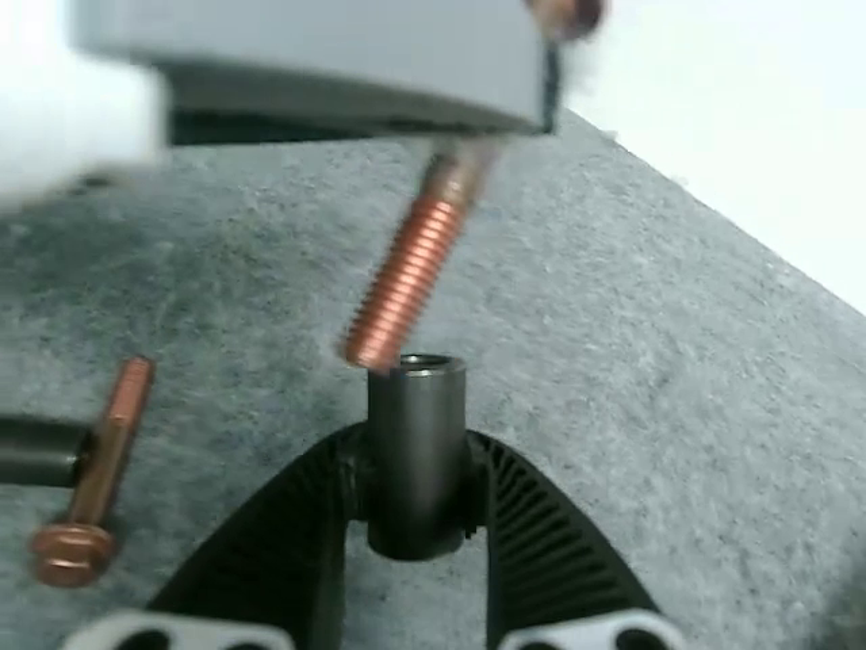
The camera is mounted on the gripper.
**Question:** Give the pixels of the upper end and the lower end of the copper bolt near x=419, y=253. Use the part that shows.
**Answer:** x=476, y=132 and x=364, y=369

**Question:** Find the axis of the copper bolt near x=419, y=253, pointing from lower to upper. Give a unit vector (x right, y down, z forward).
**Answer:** (0.42, -0.90, 0.10)

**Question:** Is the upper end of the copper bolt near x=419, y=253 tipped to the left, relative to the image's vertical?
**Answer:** No.

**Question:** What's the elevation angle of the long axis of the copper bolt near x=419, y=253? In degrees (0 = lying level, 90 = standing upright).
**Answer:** 41°.

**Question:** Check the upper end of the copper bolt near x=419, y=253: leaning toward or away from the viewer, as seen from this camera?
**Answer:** Away.

